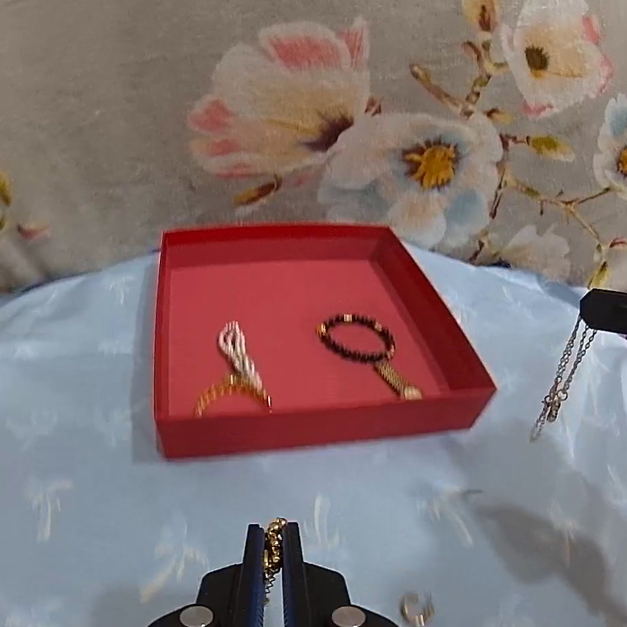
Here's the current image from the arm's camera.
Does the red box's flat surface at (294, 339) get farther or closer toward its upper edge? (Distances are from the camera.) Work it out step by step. Normal (right, down, forward): [0.13, -0.77, -0.62]
Result: Farther
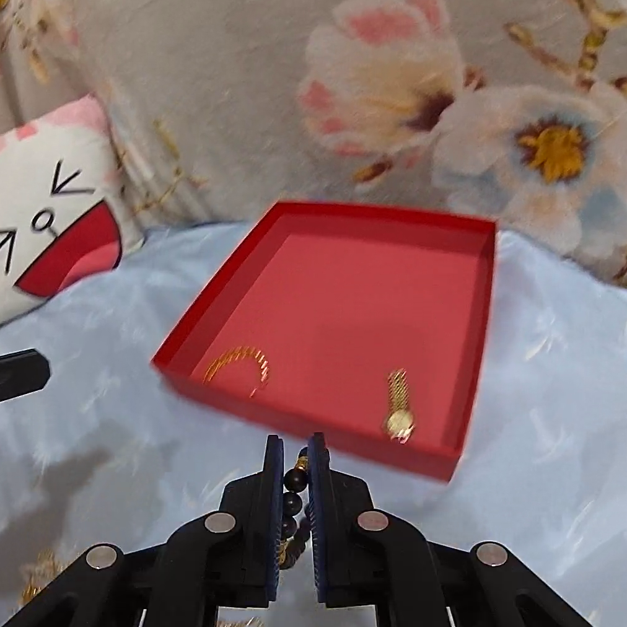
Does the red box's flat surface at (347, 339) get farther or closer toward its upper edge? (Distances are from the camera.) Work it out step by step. Normal (right, down, forward): [-0.19, -0.68, -0.71]
Result: Farther
